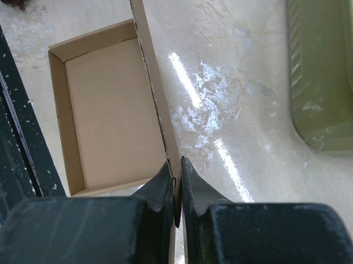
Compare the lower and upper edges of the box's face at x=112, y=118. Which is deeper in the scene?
upper

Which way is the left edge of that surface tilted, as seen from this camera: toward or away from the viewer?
away

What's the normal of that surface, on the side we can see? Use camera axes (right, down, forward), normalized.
(-0.08, -0.14, -0.99)

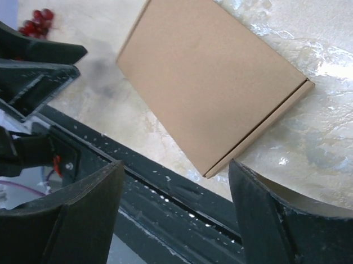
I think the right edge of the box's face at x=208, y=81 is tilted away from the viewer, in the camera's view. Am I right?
no

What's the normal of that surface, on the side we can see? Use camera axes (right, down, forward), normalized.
(-0.59, 0.06, -0.81)

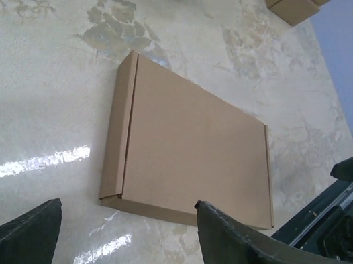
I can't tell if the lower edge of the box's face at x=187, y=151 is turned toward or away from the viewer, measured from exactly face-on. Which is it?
toward

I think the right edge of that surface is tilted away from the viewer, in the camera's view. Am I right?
yes

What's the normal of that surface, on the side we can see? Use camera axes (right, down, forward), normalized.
(0.65, -0.30, -0.70)

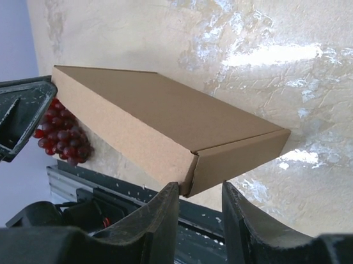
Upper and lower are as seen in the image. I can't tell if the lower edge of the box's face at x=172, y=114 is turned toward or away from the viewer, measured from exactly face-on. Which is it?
toward

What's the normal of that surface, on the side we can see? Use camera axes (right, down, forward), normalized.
(0.19, -0.91, -0.36)

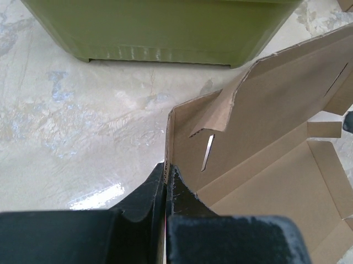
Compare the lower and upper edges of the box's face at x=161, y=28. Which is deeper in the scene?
lower

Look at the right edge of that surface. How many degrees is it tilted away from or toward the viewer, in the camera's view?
toward by 5°

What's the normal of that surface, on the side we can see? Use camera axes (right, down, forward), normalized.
(-0.02, 0.98, -0.19)

